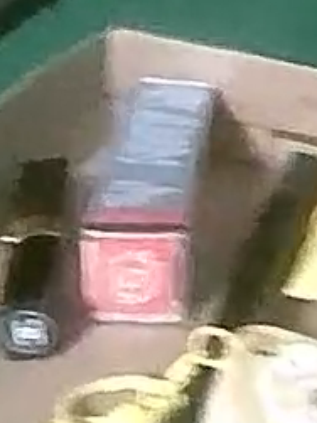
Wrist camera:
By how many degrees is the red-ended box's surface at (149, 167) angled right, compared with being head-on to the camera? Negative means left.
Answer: 1
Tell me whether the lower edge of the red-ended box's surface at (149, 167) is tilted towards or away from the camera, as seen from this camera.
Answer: Towards
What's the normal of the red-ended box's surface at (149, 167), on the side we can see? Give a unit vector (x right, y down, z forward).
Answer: [0.00, -0.86, -0.52]
